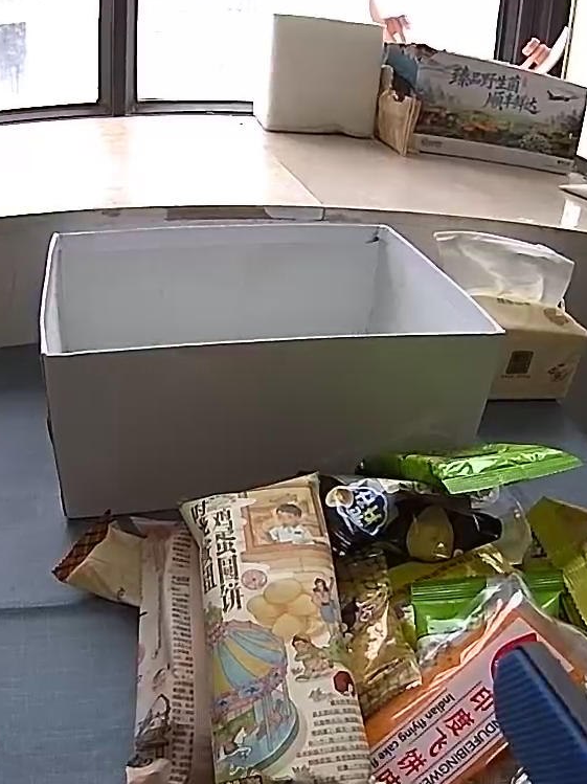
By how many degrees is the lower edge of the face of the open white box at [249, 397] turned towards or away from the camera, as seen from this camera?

34° away from the camera

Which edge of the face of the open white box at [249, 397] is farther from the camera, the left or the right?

The right edge

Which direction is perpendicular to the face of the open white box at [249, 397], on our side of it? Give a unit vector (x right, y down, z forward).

(0.28, 0.54, -0.79)

